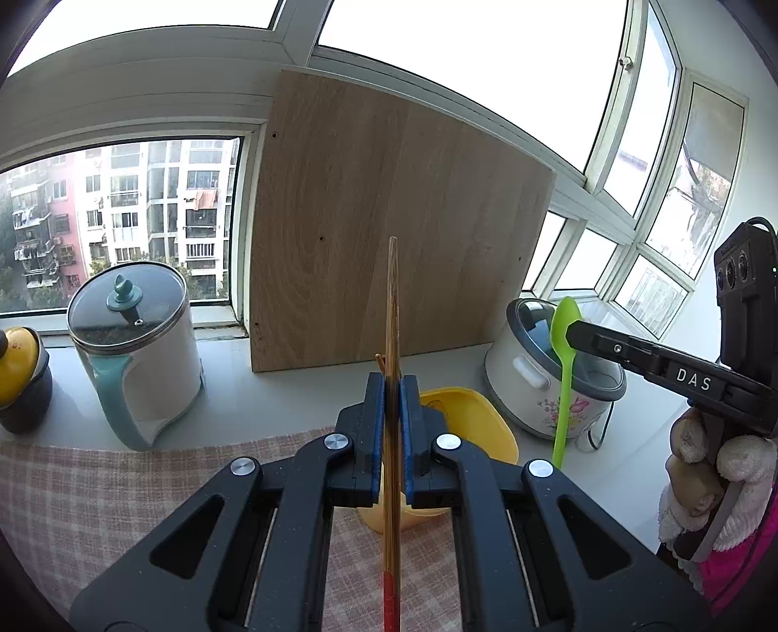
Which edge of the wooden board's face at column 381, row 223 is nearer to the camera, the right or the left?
The left edge.
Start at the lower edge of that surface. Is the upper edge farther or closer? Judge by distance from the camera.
Closer.
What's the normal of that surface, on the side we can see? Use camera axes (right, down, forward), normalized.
x=0.46, y=0.48, z=-0.75
